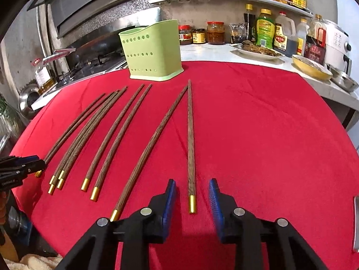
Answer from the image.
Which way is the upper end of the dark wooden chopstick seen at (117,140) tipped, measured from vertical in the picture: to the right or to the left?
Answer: To the right
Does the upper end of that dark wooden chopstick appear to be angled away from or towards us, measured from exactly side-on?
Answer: Away from us
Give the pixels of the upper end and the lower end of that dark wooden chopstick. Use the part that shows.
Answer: (151,84) and (93,200)
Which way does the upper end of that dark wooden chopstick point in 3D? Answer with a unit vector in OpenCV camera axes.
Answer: x=0.13, y=-0.71, z=0.70
